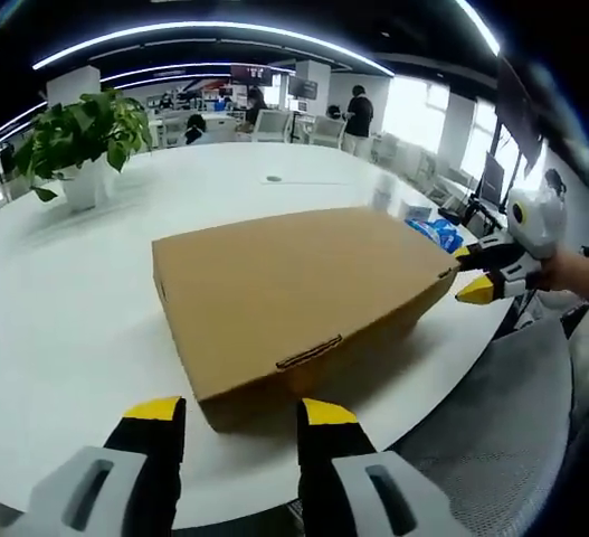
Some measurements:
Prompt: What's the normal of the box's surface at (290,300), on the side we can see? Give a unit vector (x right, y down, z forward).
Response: (0.14, -0.80, -0.59)

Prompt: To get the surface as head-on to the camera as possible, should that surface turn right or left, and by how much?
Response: Turn it left by 11°.

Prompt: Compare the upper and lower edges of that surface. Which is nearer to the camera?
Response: Lower.

